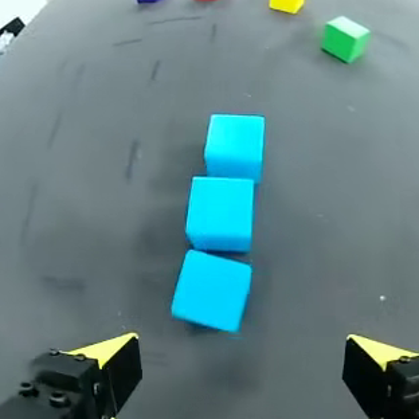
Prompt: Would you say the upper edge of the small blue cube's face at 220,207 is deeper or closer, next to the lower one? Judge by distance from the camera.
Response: deeper

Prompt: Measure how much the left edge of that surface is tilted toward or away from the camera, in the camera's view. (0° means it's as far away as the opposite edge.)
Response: away by 4°

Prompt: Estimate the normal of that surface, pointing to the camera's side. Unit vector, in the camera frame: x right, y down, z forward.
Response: [-0.11, -0.35, -0.93]

